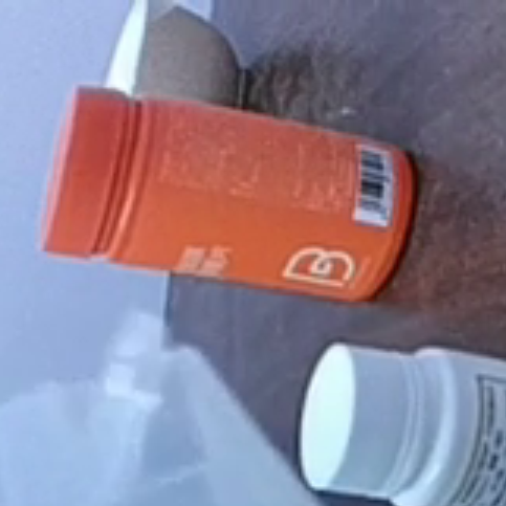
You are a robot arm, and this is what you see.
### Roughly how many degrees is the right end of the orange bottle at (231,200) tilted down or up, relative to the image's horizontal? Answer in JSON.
{"direction": "down", "degrees": 12}

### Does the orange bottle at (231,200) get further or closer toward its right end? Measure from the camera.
Further.

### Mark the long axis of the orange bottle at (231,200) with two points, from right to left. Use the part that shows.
(405,241) and (55,166)

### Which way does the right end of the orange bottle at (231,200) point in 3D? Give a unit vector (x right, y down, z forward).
[0.94, 0.22, 0.25]

